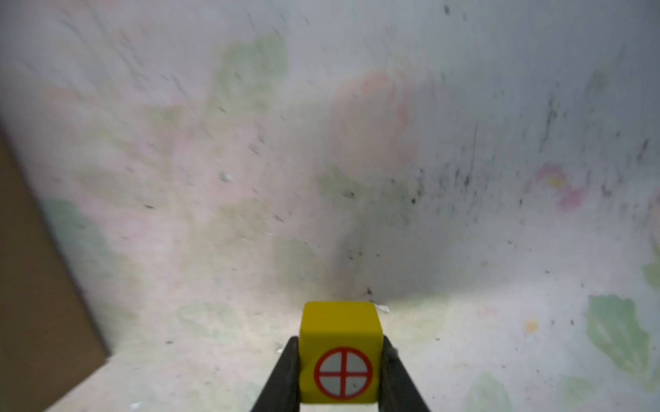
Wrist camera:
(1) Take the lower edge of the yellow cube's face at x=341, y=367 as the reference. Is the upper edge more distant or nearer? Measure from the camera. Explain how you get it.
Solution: Normal (right, down, forward): [0.00, 0.10, -1.00]
Result: Nearer.
